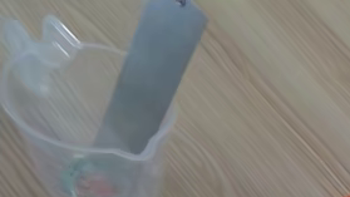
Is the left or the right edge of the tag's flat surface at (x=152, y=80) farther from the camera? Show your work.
Normal (right, down, forward): (-0.72, 0.03, -0.70)
Result: The left edge
